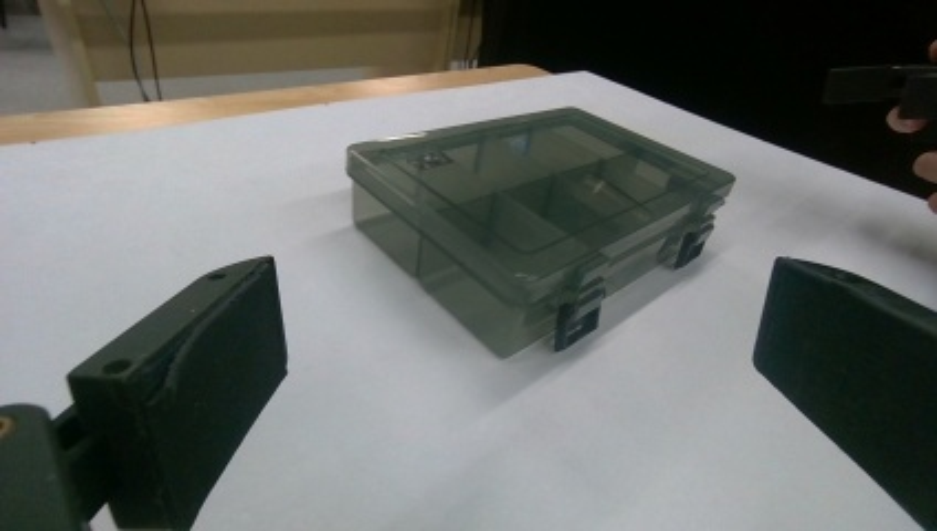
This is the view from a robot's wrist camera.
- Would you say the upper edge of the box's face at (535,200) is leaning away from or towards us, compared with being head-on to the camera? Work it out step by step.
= Normal (right, down, forward): [0.16, -0.81, -0.56]
Result: away from us
